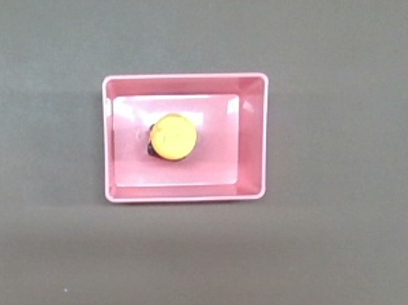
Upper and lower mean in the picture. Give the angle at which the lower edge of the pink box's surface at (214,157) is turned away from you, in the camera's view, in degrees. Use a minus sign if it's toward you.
0
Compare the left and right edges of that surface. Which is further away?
the right edge
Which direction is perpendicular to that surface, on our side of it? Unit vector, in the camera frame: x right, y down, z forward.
(0.18, 0.00, -0.98)
